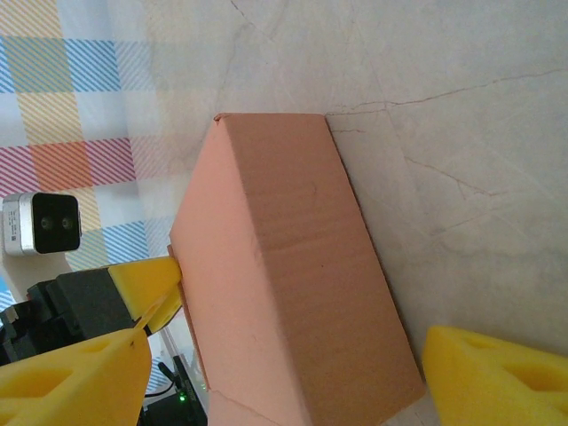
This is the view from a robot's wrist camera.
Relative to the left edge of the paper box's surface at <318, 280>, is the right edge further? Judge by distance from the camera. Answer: yep
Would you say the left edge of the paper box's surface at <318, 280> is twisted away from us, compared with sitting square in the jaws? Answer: nope
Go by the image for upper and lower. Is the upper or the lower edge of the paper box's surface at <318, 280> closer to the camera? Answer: the lower edge
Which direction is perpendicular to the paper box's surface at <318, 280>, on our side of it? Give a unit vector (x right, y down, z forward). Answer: (0.37, -0.33, -0.87)
